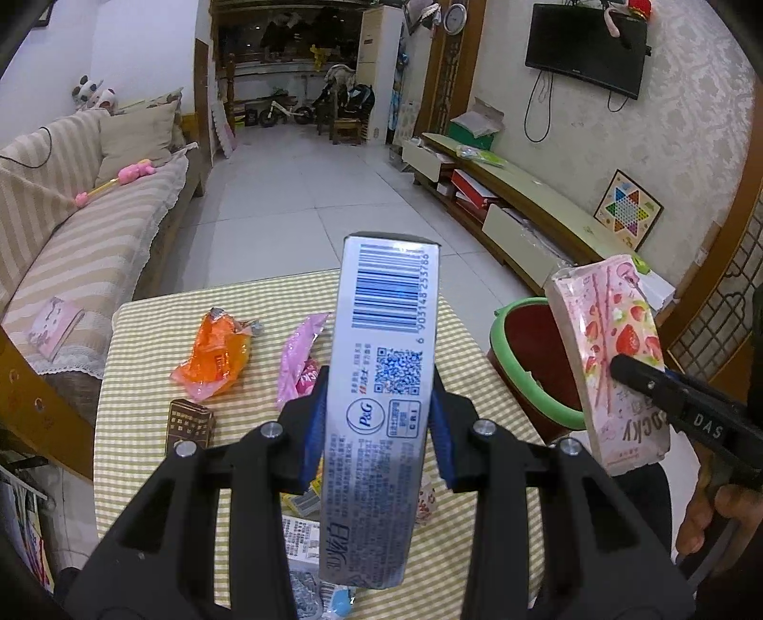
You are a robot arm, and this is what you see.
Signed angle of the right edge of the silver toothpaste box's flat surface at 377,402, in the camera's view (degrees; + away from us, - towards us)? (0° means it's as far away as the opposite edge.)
1
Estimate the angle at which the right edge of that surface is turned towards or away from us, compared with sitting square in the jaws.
away by 1°
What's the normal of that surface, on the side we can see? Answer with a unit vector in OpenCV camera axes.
(0.04, -0.15, -0.99)
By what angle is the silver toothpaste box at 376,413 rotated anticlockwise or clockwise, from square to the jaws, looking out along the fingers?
clockwise by 5°
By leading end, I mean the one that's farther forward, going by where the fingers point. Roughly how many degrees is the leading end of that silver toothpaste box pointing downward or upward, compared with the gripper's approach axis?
up by 64°
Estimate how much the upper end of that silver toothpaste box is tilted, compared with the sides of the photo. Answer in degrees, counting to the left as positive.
-5
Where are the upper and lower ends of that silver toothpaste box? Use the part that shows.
390,234 and 361,587
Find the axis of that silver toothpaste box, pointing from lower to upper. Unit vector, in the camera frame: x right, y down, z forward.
(0.08, -0.99, 0.15)
